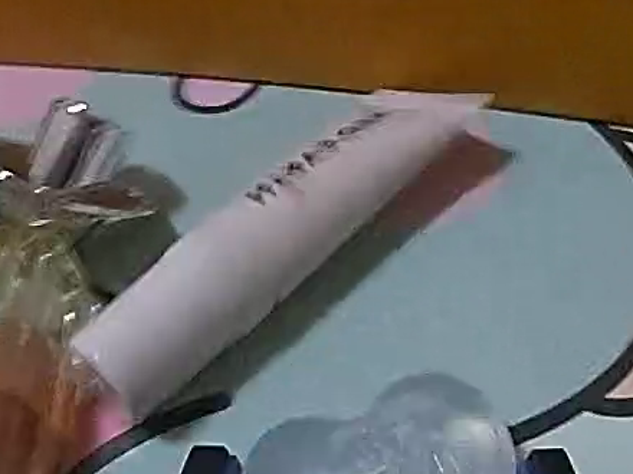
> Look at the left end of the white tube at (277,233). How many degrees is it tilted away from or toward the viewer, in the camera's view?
toward the viewer by 27 degrees
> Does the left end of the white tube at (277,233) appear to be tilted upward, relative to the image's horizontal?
no
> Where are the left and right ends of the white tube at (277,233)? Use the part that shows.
(98,385) and (459,83)
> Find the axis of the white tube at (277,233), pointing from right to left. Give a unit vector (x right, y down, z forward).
x=-0.68, y=0.58, z=-0.45
